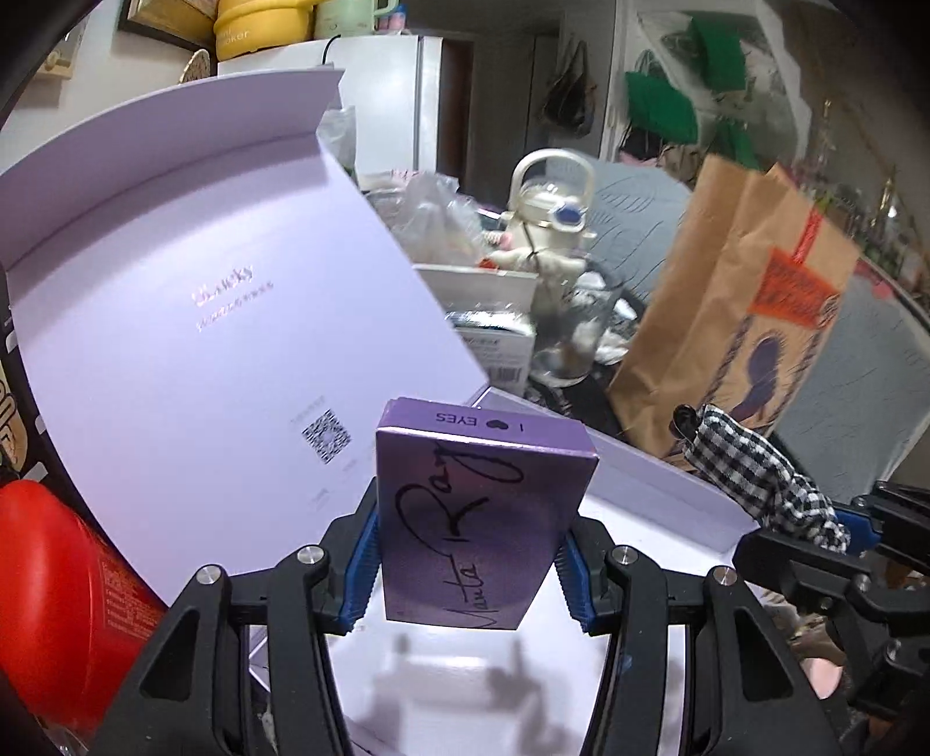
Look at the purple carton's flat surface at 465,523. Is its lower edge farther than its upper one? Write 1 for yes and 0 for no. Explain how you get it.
Normal (right, down, forward): [-0.03, 0.38, -0.92]
Result: 1
